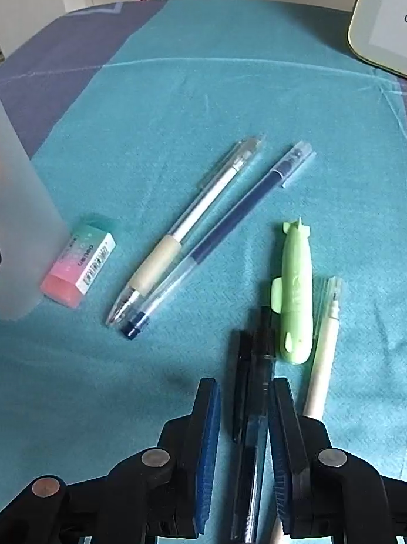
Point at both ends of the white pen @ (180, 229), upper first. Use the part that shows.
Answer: (256, 136) and (110, 326)
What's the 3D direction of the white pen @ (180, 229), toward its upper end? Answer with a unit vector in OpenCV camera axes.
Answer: (0.53, -0.77, 0.37)
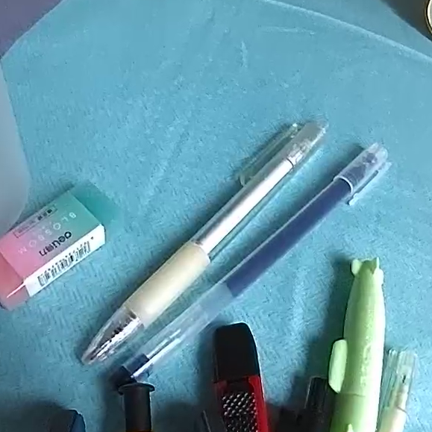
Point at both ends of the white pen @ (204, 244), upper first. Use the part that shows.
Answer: (319, 121) and (88, 366)
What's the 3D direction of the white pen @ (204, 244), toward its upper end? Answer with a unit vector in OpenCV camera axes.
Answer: (0.59, -0.61, 0.54)
